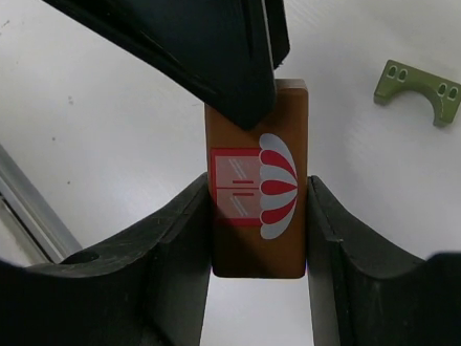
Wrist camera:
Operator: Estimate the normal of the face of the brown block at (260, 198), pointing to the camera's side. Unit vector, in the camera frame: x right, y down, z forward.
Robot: x=-0.12, y=0.32, z=-0.94
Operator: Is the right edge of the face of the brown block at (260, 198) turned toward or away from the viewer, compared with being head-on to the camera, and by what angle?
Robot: toward by 3 deg
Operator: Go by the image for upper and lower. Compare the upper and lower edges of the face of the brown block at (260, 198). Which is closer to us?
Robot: upper
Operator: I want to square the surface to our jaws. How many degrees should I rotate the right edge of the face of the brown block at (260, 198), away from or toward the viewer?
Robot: 0 deg
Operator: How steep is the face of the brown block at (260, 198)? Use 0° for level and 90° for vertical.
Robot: 22 deg
